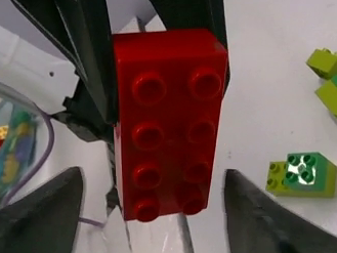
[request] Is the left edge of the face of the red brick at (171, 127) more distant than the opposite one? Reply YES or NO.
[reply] NO
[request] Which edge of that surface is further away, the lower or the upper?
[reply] Lower
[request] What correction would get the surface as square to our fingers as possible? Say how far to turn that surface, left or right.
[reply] Turn it left by 9°
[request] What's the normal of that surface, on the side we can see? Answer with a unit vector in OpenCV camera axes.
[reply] [0.14, 0.52, -0.84]
